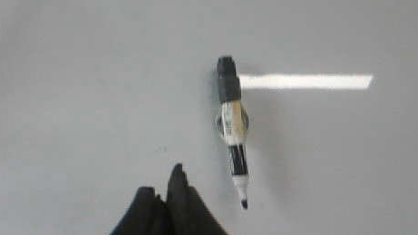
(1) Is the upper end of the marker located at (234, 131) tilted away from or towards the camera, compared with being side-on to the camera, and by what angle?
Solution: towards by 4°
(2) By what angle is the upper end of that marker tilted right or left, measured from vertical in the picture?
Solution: left by 7°
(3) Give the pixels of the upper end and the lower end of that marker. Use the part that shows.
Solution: (224, 56) and (244, 208)
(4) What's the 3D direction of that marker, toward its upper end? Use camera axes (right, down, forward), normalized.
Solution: (-0.13, -0.99, -0.03)
